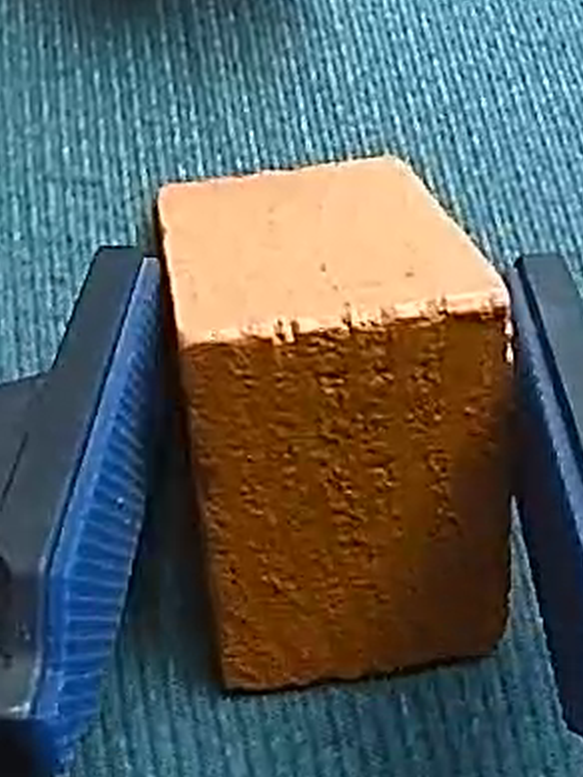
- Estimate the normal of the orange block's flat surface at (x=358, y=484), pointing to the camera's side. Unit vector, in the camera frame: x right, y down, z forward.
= [0.10, 0.45, -0.89]
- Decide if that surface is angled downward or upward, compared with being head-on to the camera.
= down
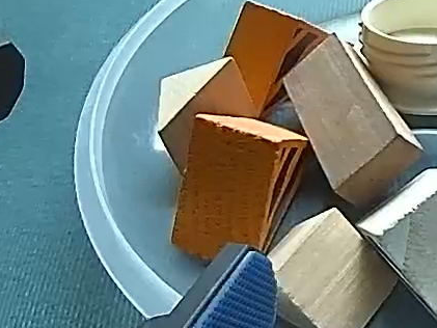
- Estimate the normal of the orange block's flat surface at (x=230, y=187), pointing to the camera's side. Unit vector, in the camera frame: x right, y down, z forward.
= [-0.42, 0.01, -0.91]
